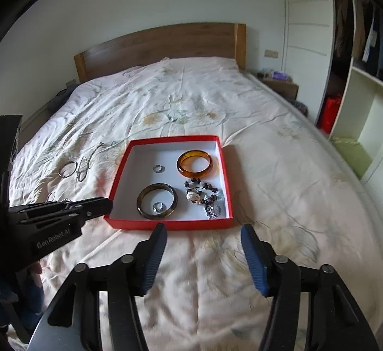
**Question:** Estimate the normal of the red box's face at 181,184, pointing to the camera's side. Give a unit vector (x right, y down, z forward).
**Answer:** (-0.09, -0.66, -0.74)

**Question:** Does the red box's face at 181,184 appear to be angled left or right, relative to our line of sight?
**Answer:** Left

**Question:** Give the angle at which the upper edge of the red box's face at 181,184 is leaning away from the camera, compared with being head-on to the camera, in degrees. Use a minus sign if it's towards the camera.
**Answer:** 39

